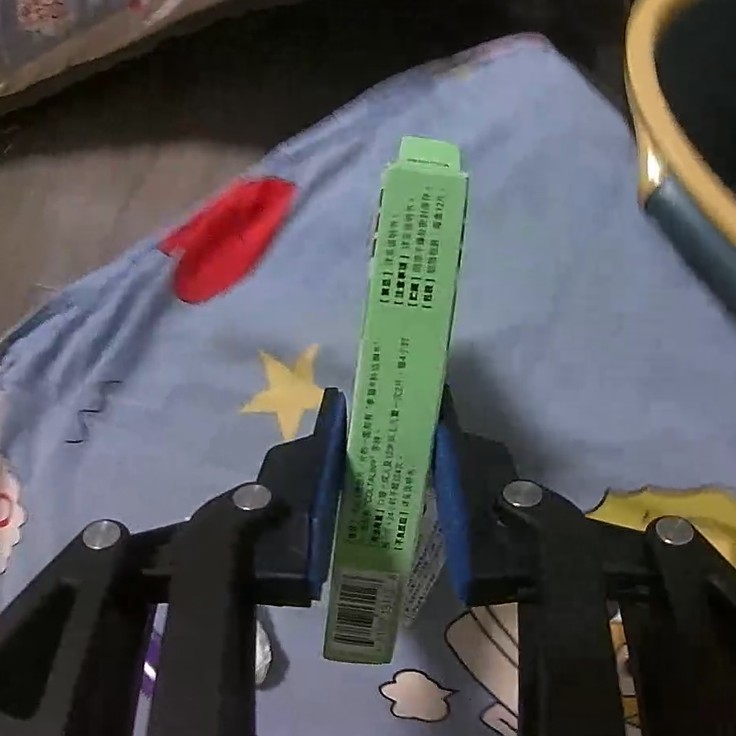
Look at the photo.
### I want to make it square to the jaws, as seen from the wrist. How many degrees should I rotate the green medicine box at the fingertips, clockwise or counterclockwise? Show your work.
Ends: upper (x=432, y=139); lower (x=355, y=663)
Axis, lower to upper (right, down, forward): (0.13, -0.98, -0.17)
Fingers: (0.03, -0.41, 0.91)
Result: turn it 8° CCW

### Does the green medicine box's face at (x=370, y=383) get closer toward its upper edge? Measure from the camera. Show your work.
Normal (right, down, forward): (-0.01, 0.17, -0.98)
Result: yep

